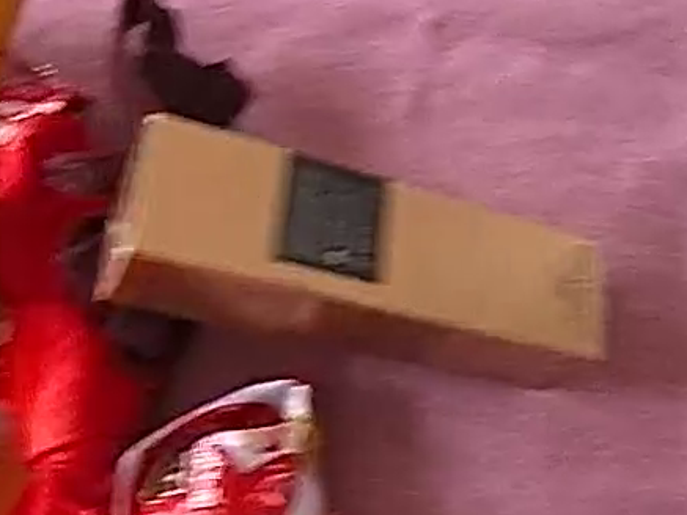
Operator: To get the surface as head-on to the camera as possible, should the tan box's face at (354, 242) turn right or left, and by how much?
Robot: turn it 23° left
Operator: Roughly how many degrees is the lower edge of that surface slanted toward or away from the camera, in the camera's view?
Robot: 21° toward
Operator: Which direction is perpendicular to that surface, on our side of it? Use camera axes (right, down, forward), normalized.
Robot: (0.36, -0.32, -0.87)
